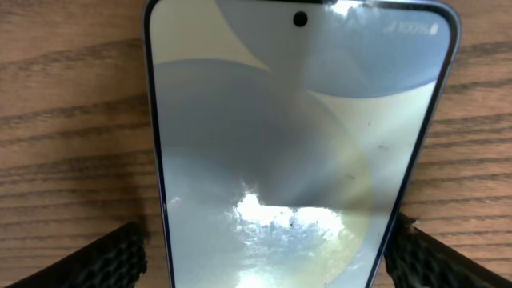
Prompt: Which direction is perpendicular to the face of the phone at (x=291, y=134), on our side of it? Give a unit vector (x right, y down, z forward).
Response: x=-0.04, y=0.41, z=-0.91

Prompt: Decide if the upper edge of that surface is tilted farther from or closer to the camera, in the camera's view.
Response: closer

